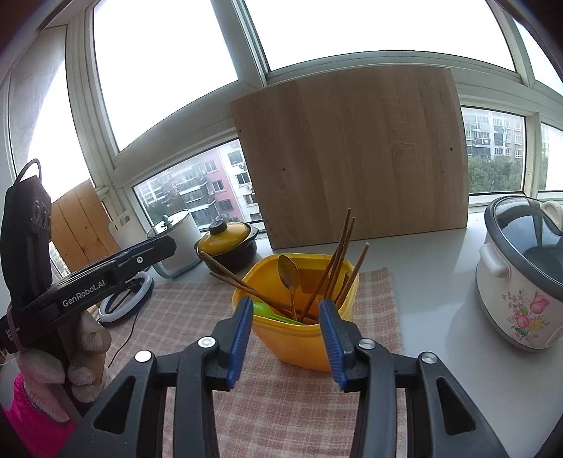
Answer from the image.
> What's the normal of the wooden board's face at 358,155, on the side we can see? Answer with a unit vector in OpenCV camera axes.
x=-0.26, y=0.41, z=-0.88
